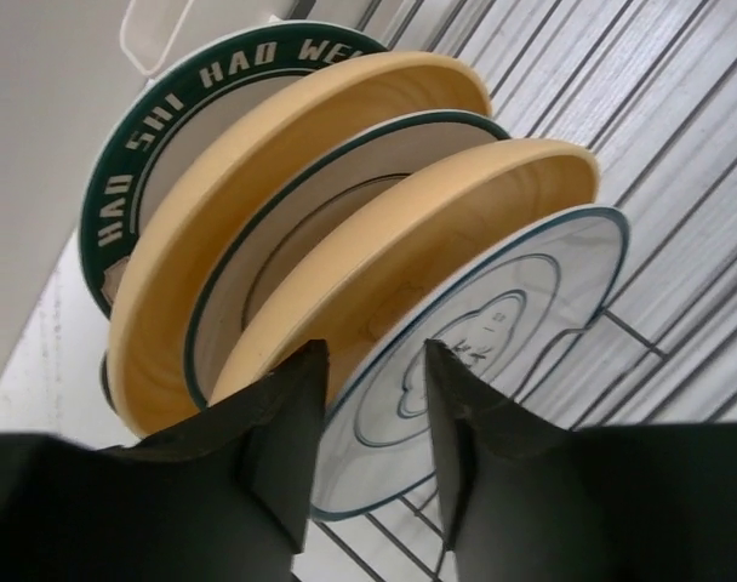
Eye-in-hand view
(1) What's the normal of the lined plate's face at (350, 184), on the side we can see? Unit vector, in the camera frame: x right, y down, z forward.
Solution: [0.52, 0.62, -0.59]
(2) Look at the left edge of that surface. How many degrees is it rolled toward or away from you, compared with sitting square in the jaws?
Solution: 33° toward
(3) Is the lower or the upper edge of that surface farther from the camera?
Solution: Lower
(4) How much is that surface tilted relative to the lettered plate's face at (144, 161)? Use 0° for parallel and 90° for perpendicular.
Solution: 14°
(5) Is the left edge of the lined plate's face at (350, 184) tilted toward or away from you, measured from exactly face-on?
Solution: Toward
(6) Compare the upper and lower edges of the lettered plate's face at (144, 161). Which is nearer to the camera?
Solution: Upper
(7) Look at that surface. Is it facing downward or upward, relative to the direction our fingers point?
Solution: Down
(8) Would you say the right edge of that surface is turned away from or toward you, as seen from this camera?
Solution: Away
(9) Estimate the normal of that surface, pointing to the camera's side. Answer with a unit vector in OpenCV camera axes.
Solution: [0.65, 0.65, -0.39]
